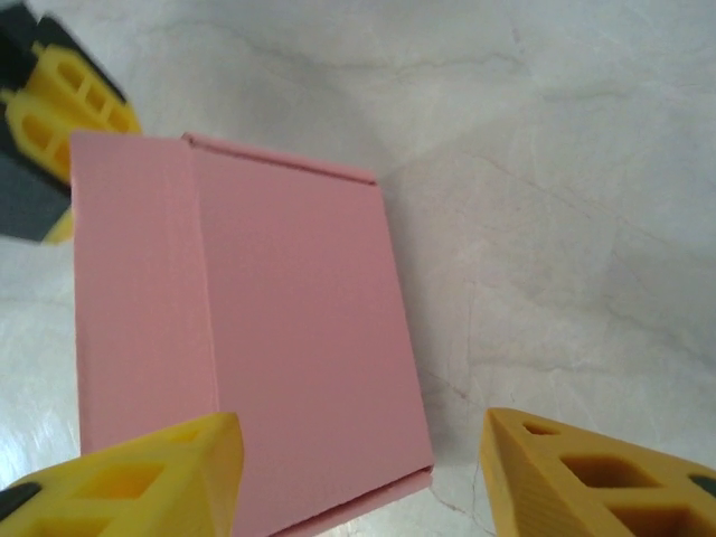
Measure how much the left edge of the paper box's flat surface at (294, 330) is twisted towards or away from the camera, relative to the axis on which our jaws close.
Towards the camera by 40°.
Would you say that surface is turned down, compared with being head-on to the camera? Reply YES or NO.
NO
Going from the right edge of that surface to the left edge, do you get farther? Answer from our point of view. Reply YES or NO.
NO
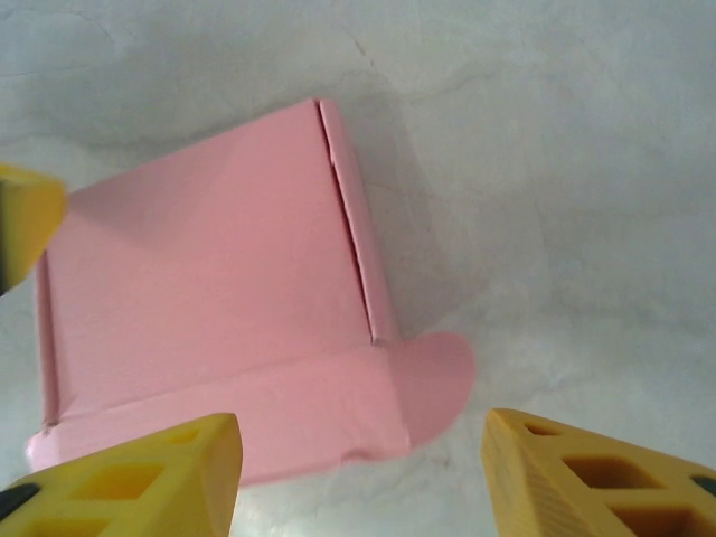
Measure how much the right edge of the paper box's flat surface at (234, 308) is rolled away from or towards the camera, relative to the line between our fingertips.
Towards the camera by 14°.
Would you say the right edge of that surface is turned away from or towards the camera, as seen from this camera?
Towards the camera.
